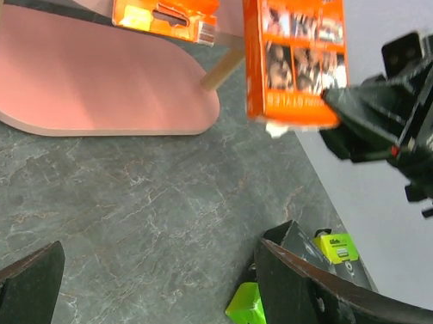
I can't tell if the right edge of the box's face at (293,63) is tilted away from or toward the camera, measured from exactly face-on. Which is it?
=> away from the camera
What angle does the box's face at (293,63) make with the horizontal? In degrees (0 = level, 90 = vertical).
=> 27°
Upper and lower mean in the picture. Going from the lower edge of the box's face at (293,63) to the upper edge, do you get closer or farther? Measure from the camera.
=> farther
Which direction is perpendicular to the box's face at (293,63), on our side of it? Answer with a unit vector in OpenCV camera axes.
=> x=0.49, y=-0.14, z=-0.86
